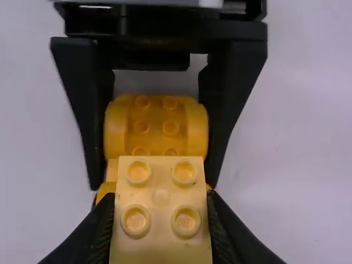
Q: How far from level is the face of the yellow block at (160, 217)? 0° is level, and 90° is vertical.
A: 3 degrees
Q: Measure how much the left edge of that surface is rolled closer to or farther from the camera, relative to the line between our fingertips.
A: Closer by 2 degrees
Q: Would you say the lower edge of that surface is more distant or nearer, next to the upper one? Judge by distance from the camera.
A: Nearer
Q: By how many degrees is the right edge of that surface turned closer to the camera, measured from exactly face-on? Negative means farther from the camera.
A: -2
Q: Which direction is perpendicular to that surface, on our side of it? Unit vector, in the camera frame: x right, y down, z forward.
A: (0.09, -0.49, -0.87)
